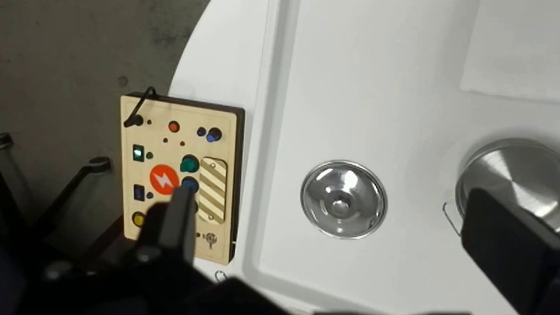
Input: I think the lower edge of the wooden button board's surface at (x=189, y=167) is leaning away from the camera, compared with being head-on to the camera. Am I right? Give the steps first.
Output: Normal (right, down, forward): [-0.30, 0.34, -0.89]
Result: Yes.
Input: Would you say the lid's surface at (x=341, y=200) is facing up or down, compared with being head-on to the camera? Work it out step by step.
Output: Normal (right, down, forward): [-0.33, 0.33, -0.88]
Result: Down.
